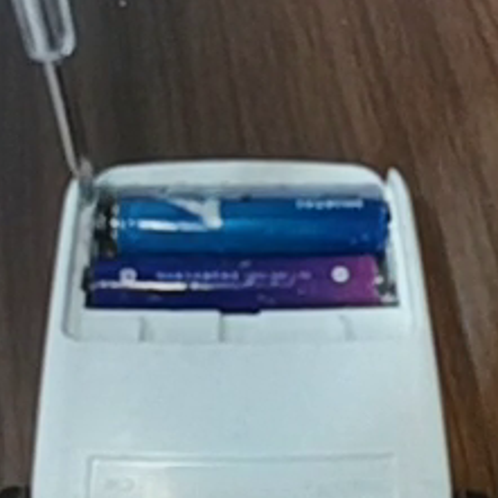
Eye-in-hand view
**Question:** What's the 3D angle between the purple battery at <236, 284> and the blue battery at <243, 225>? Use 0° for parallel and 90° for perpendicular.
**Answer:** 2 degrees.

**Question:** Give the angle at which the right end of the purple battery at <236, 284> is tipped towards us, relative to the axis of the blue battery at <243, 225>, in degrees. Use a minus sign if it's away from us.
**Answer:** -2

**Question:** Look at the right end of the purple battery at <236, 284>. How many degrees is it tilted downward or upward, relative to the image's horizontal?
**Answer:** 0 degrees.

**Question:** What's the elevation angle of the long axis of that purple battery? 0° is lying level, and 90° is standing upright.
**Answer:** 32 degrees.

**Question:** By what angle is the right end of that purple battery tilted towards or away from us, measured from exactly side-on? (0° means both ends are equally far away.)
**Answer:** Away by 1 degree.

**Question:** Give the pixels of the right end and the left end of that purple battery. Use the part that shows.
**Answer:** <386, 283> and <86, 282>

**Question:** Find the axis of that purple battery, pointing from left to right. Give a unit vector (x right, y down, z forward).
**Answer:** (1.00, 0.00, 0.03)

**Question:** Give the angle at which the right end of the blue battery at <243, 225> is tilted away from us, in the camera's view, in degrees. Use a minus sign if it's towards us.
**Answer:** -1

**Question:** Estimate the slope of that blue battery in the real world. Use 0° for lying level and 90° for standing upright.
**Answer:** 30 degrees.

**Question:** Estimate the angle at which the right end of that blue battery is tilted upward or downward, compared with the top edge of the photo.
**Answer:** 0 degrees.

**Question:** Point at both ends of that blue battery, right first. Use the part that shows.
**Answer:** <388, 225> and <98, 223>

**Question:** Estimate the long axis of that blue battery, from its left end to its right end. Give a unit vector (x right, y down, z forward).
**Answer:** (1.00, 0.01, 0.00)

